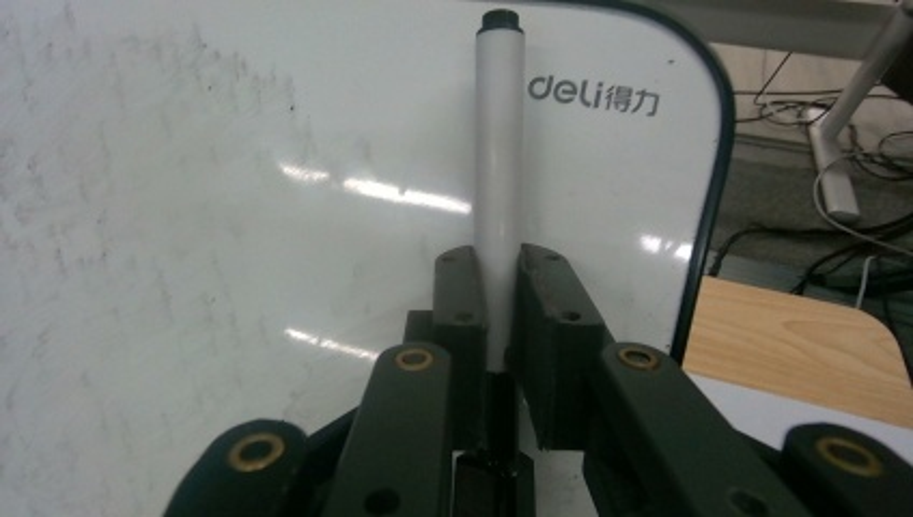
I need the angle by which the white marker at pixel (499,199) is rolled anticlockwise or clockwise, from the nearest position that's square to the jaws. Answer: 1 deg anticlockwise
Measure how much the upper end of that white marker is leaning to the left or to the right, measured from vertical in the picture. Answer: 0 deg
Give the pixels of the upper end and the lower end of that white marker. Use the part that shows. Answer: (499,11) and (500,371)
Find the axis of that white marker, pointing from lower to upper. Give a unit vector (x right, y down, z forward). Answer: x=-0.02, y=-0.99, z=-0.16
